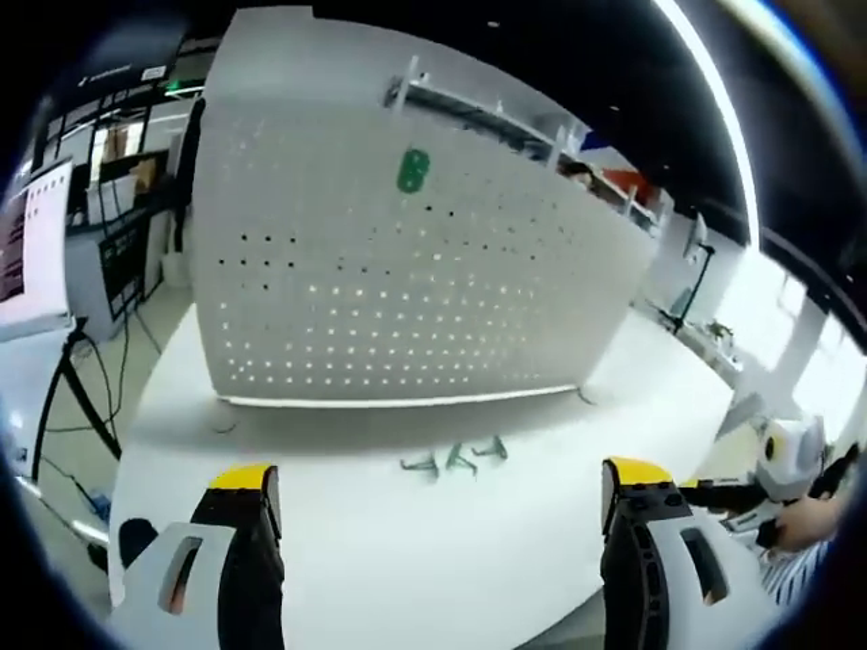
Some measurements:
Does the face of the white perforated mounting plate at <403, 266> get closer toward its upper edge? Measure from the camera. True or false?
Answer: true
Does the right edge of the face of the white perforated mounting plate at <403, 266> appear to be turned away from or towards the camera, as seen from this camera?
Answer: away
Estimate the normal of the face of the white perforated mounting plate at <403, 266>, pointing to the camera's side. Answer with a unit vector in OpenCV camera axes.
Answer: (0.32, 0.54, -0.78)
